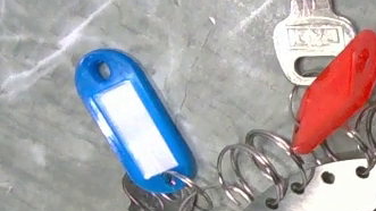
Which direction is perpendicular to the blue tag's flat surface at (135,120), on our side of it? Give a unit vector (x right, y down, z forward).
[-0.53, 0.22, -0.82]
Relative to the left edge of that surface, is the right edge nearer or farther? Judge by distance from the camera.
nearer
